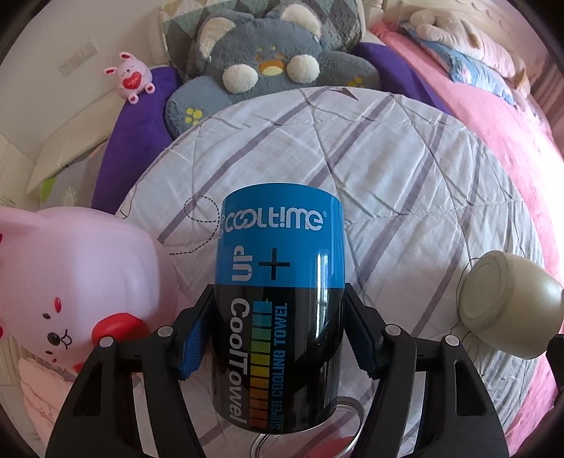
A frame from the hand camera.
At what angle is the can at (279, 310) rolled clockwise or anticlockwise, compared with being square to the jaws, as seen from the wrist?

0°

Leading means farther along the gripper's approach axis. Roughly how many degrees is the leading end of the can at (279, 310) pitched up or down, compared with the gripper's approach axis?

up by 61°

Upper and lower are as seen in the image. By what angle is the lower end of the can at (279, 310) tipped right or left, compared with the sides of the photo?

0°

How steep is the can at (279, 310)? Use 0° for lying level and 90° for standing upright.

4°

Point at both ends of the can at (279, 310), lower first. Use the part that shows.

(278, 434) and (279, 183)

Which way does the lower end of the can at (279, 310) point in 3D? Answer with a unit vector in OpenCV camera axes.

x=0.00, y=0.97, z=-0.25

